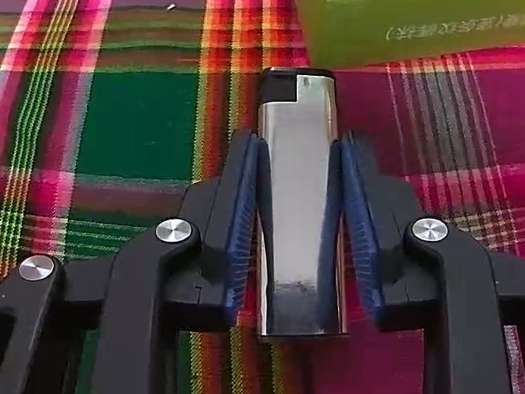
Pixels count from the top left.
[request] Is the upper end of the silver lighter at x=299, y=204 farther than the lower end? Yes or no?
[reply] Yes.
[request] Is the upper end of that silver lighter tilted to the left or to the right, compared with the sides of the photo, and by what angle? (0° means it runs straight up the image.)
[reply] Left by 1°.
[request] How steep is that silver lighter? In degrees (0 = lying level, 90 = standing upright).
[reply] 6°.
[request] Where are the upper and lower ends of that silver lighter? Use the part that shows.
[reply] x=298, y=68 and x=300, y=338
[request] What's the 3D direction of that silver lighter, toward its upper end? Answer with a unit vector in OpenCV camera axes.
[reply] x=0.02, y=-0.98, z=0.19
